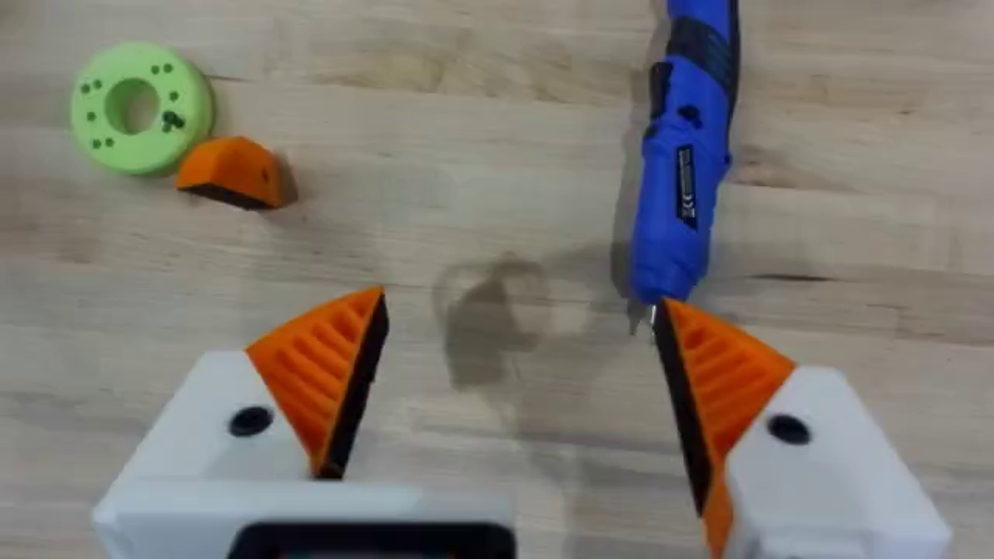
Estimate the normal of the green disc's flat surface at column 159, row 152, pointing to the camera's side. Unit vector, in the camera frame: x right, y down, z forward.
x=-0.06, y=-0.01, z=-1.00
